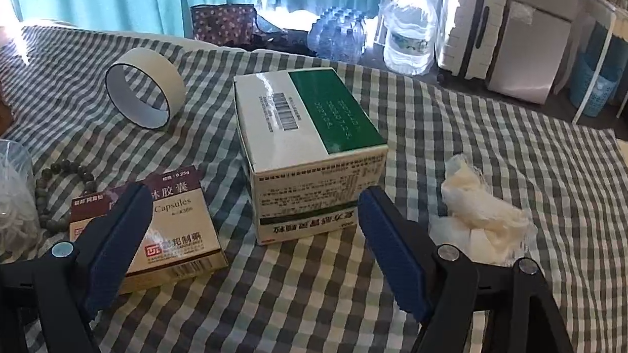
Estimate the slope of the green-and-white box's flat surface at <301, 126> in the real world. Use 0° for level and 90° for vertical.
3 deg
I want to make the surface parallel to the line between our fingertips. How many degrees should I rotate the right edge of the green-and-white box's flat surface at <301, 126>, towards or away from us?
turn it 2 deg away from us
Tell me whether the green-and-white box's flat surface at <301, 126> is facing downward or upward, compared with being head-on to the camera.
upward
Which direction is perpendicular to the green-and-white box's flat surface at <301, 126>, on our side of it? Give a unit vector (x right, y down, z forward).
[0.09, -0.63, -0.77]
